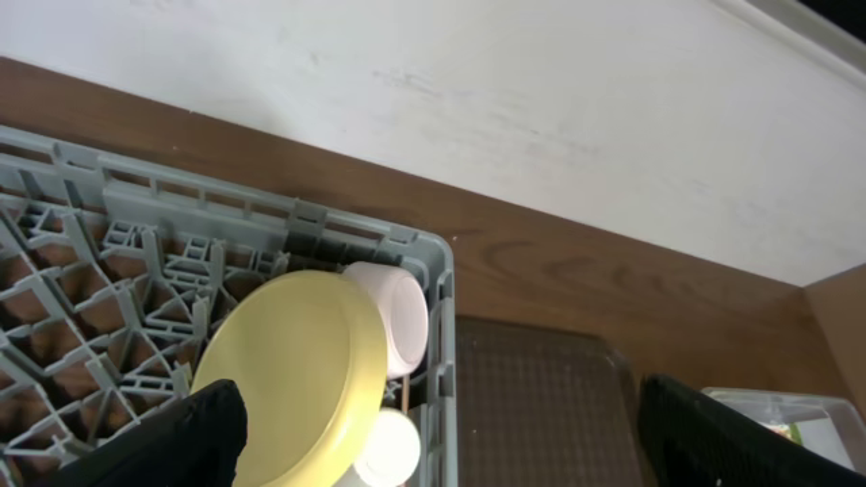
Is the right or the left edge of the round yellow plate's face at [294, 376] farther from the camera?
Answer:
The left edge.
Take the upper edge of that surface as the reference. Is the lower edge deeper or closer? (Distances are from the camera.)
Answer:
Closer.
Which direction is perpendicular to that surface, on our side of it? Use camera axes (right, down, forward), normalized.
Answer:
(-0.45, -0.47, -0.76)
